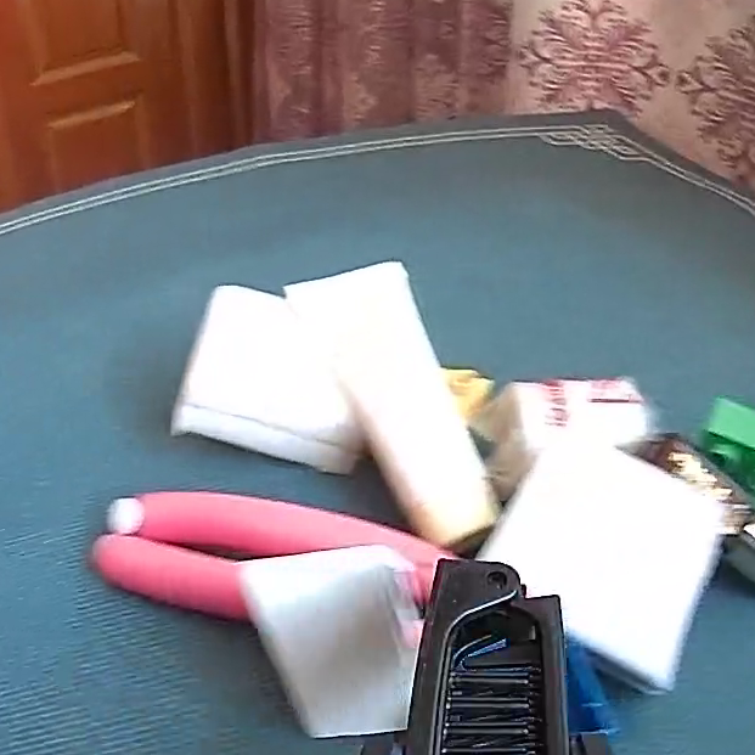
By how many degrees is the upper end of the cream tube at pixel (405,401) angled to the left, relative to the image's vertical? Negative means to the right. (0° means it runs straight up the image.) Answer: 23
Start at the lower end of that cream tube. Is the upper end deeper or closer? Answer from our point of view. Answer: deeper
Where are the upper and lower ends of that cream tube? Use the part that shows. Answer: (345,260) and (465,544)
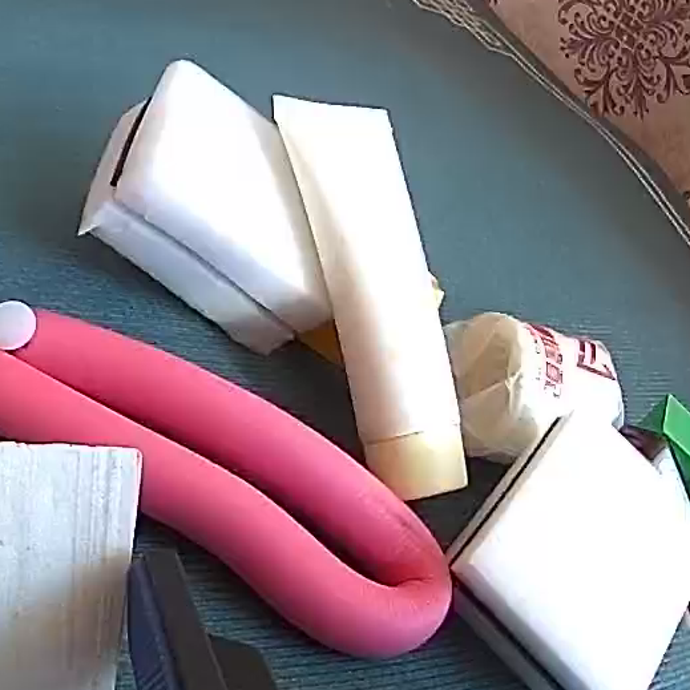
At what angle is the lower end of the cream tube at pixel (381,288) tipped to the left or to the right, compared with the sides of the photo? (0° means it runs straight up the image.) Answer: 13° right
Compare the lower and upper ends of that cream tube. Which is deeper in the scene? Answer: upper
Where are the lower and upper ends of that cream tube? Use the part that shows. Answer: (422,498) and (324,81)
